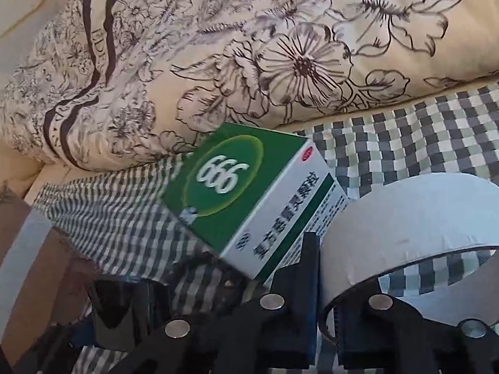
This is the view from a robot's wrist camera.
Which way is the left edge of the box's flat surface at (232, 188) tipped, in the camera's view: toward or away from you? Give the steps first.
Normal (right, down, forward): (-0.56, -0.57, -0.60)
Result: away
